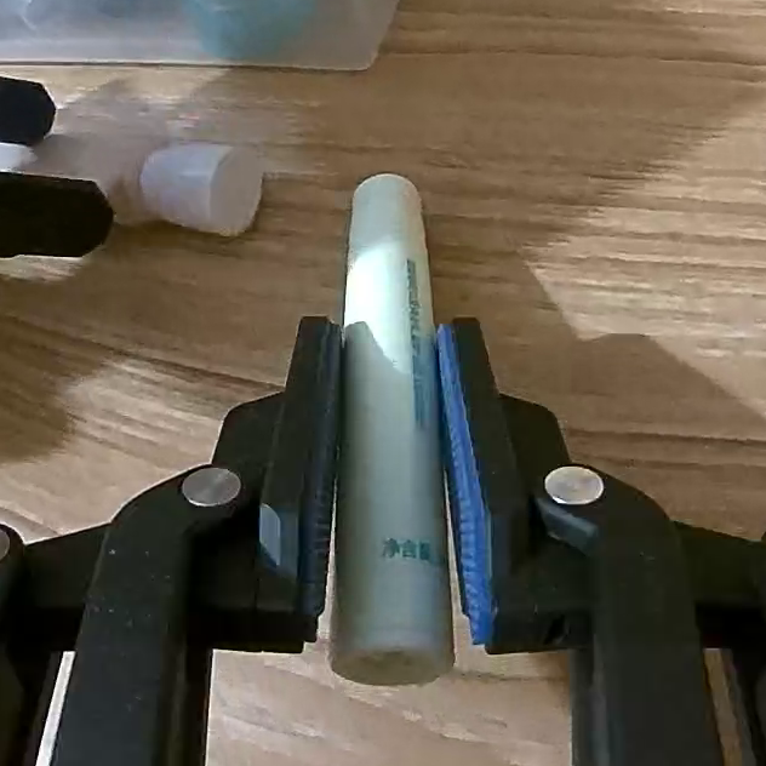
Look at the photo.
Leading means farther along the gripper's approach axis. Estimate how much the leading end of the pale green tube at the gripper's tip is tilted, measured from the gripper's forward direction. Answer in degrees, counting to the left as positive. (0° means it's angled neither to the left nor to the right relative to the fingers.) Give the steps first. Ends: upper (388, 175); lower (396, 685)
Axis, lower to upper (right, down, forward): [0.00, -0.74, 0.67]
Fingers: [-0.01, -0.53, 0.85]
Result: 0
